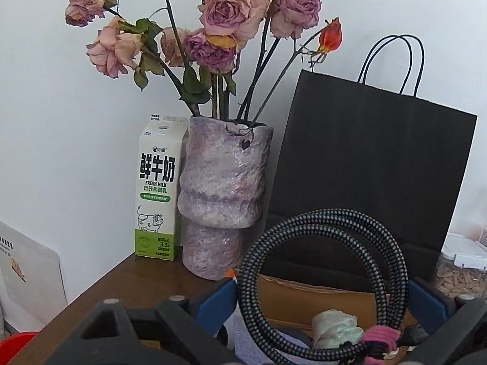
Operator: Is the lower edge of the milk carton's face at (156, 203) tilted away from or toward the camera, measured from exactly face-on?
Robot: Away.
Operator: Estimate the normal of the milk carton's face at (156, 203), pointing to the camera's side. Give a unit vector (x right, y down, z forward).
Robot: (-0.01, 0.21, -0.98)
